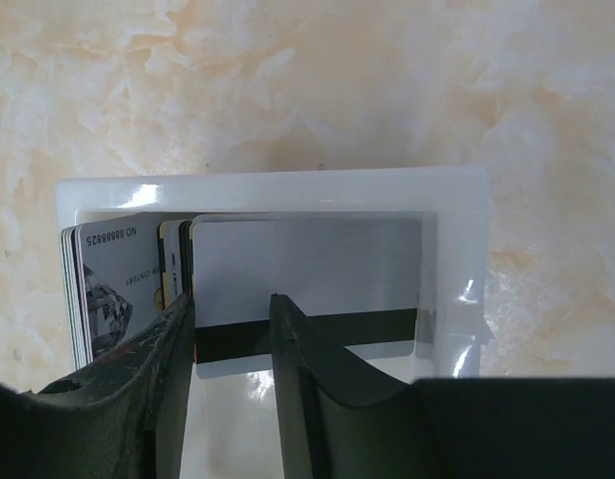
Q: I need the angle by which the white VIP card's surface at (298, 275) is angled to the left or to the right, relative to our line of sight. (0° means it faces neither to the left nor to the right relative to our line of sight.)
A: Right by 22 degrees.
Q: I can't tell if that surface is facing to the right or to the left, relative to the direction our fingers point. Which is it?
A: Right.
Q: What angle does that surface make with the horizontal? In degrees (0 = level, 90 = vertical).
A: 34 degrees.
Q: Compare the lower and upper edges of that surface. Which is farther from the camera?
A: Lower.
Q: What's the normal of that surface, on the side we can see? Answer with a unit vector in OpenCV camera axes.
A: x=0.38, y=0.11, z=-0.92
